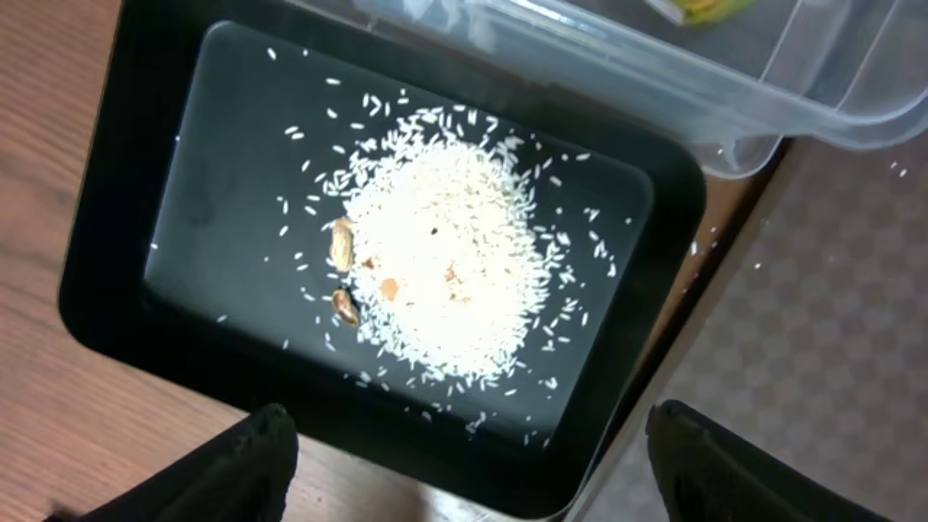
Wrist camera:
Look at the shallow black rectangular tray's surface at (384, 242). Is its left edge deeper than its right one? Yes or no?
yes
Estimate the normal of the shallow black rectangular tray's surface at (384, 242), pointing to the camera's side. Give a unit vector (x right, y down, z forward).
(-0.10, 0.14, -0.99)
